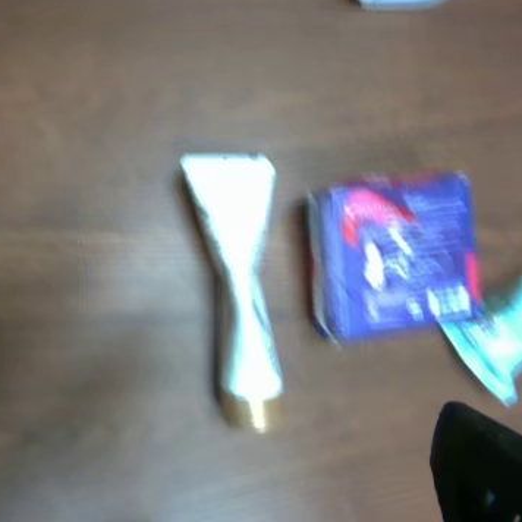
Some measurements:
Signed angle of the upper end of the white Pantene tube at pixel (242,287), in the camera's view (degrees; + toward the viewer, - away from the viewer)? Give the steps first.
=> Ends: upper (227,149); lower (257,430)
Axis, lower to upper (right, down, forward): [-0.11, -0.99, 0.09]
Result: -3
